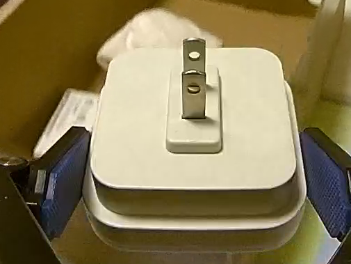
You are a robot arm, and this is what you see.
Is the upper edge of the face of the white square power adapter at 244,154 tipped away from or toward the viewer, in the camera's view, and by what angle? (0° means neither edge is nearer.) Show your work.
Normal (right, down, forward): (-0.05, -0.63, -0.78)
Result: Away from the viewer by 36°

